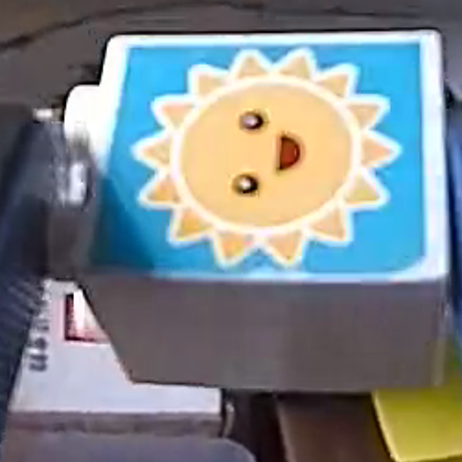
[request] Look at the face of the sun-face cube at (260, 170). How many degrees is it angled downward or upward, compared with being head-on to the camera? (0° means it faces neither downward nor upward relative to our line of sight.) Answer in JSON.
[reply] {"direction": "up", "degrees": 28}
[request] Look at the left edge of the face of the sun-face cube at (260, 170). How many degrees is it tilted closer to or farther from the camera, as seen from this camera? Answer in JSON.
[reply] {"direction": "farther", "degrees": 5}
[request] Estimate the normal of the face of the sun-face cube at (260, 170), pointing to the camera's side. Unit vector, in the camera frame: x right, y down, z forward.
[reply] (-0.10, -0.42, -0.90)
